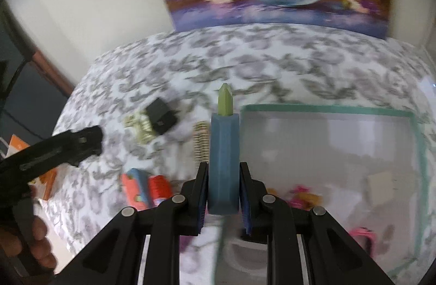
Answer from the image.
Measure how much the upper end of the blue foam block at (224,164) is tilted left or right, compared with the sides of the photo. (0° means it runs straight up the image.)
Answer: 2° right.
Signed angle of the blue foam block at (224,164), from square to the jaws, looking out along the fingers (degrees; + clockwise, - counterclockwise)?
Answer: 2
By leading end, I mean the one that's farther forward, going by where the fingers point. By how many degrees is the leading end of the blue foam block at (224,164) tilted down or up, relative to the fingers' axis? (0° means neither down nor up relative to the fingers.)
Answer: 56° up.
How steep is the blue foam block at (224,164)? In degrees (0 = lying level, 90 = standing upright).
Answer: 9°.
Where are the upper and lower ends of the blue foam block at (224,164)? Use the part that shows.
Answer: (226,113) and (223,214)
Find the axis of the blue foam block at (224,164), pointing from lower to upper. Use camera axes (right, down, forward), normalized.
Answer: x=0.03, y=-0.98, z=0.22
